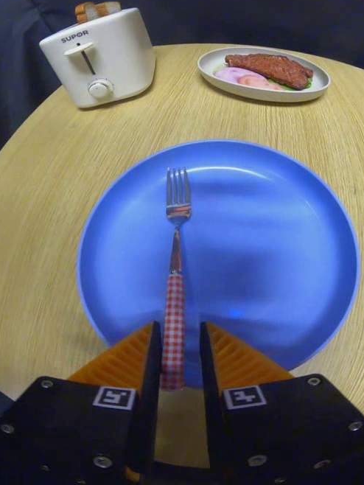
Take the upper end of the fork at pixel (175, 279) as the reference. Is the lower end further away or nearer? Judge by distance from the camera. Nearer
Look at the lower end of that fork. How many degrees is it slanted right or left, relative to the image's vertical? Left by 2 deg
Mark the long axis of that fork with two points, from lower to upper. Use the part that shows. (171, 389) and (180, 167)
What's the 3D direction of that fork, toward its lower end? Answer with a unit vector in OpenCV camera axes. x=-0.02, y=0.82, z=-0.58
